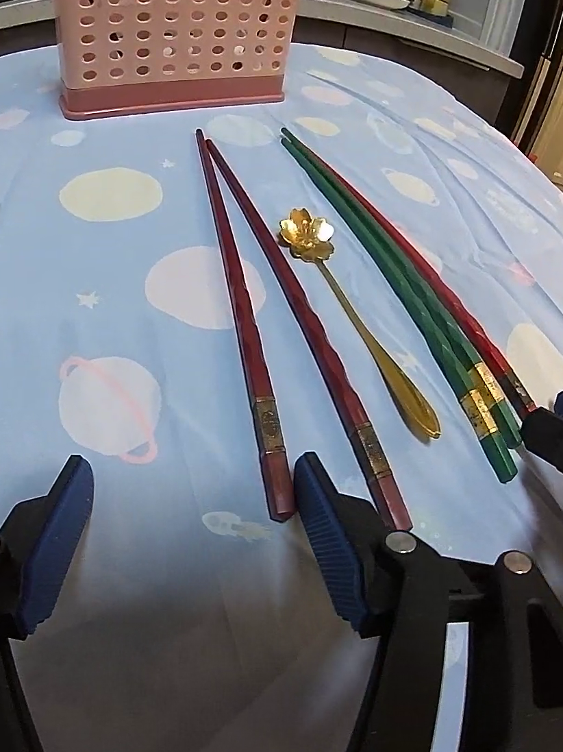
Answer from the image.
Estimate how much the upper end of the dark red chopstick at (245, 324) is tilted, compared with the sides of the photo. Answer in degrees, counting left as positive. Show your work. Ends: upper (197, 130); lower (284, 521)
Result: 13
